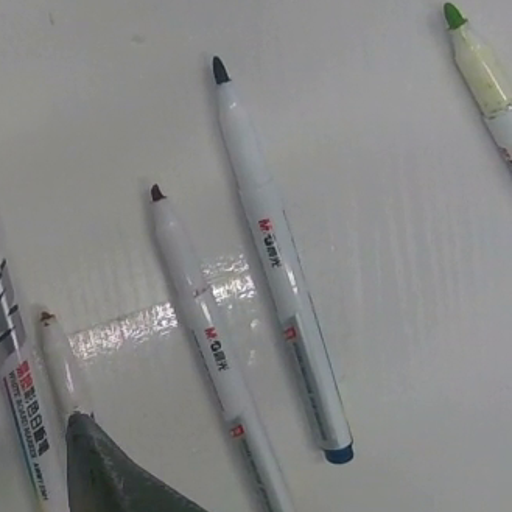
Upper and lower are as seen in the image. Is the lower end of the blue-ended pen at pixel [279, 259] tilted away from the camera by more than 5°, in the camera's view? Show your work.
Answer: Ends: lower [342, 464]; upper [214, 56]
Axis, upper to lower (right, down, forward): x=0.29, y=0.90, z=0.31
Result: Yep
